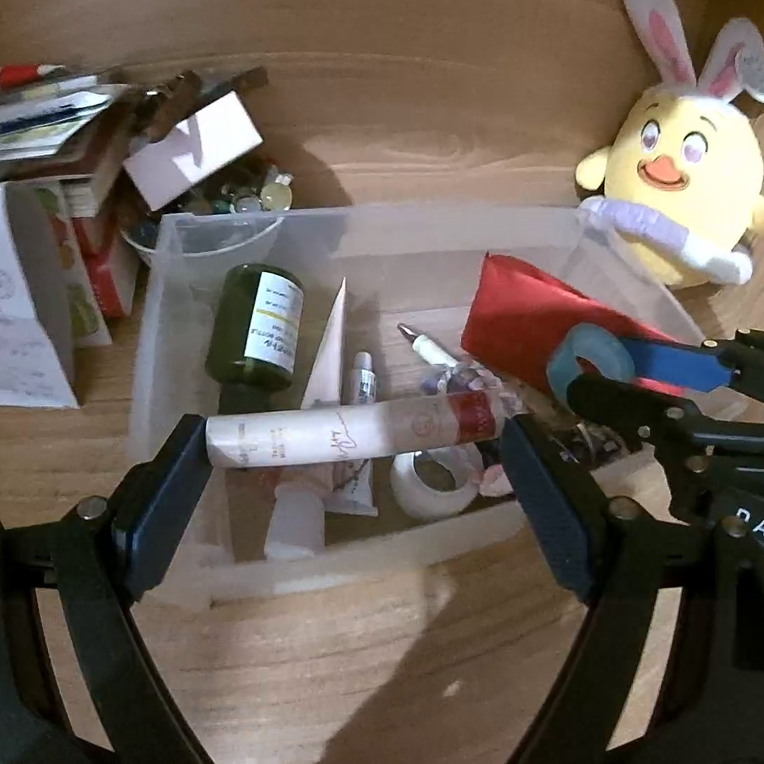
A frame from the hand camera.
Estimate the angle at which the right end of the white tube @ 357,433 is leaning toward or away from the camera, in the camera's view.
5° away from the camera
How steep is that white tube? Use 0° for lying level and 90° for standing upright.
5°
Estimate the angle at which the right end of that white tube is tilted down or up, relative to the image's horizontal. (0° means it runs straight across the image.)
7° up
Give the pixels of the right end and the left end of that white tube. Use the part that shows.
506,408 and 207,447
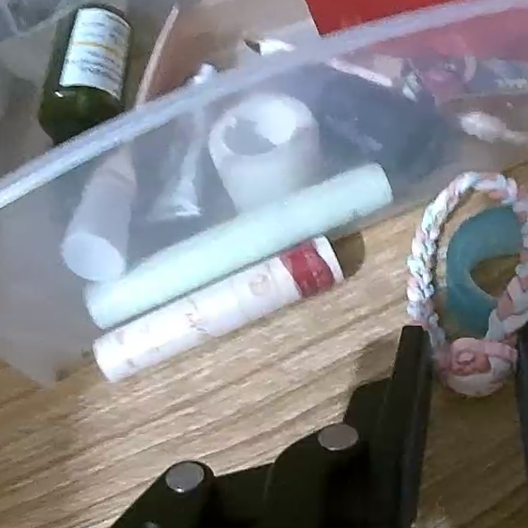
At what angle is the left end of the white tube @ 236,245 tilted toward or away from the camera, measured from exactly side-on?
3° away from the camera
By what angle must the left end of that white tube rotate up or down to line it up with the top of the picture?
Turn it 24° up
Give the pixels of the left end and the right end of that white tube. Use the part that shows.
89,314 and 388,180
